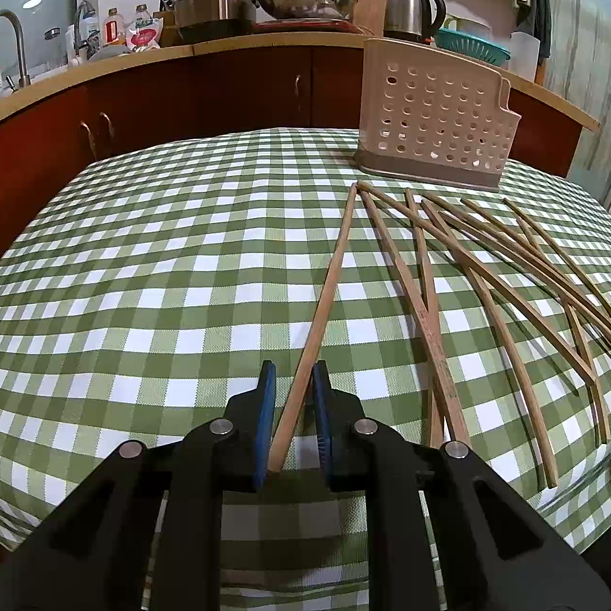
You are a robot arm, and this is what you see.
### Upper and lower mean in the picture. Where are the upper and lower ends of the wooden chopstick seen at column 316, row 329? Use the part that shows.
column 356, row 184 and column 271, row 471

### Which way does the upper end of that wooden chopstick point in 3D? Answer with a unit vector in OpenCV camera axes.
(0.25, -0.71, 0.66)

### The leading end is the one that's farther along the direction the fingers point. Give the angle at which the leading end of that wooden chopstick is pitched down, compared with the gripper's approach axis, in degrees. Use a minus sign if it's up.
-31

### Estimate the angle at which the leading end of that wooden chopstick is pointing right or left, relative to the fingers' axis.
Right by 18°.

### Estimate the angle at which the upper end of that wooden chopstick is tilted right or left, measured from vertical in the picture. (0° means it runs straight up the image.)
Right by 17°.

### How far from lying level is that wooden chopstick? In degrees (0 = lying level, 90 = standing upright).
1°.

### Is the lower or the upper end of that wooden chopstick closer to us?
Lower.

